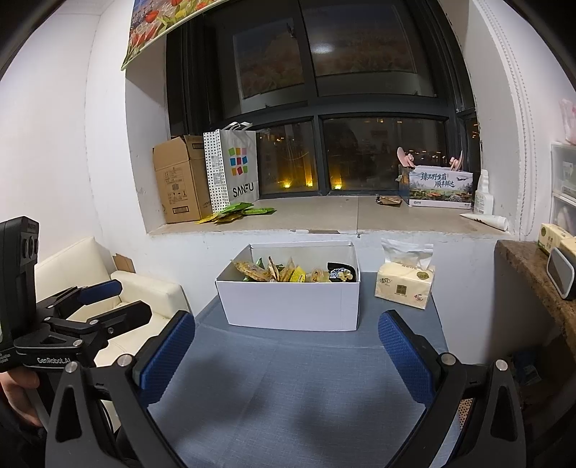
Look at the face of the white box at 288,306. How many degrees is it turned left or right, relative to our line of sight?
left by 14 degrees
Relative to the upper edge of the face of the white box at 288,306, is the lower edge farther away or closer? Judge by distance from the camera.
farther away
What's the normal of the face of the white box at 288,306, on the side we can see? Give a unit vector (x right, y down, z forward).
[-0.20, 0.34, -0.92]
